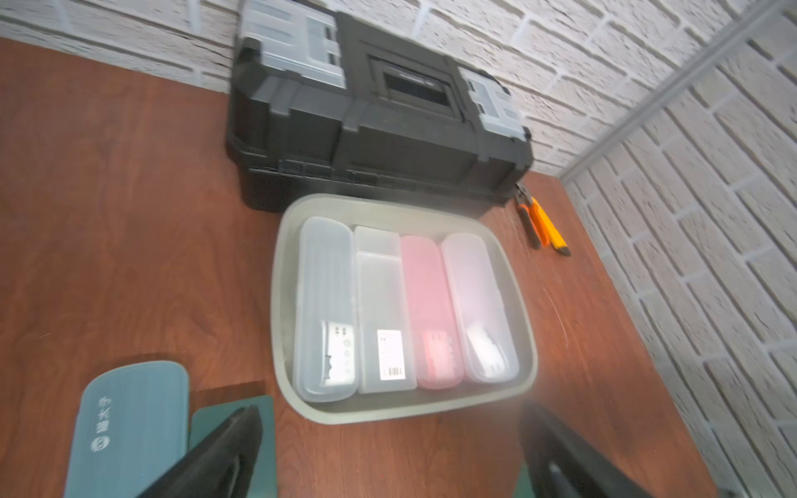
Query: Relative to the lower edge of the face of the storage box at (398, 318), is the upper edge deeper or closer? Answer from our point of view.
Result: deeper
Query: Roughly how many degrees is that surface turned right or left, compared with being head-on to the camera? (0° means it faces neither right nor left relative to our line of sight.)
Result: 28° right
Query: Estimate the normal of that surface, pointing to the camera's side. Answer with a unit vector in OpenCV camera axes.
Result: [0.45, -0.48, -0.75]
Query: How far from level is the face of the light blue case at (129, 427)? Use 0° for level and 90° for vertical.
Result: 4°
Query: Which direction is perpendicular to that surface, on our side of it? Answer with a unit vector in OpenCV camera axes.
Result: [0.46, -0.49, -0.74]
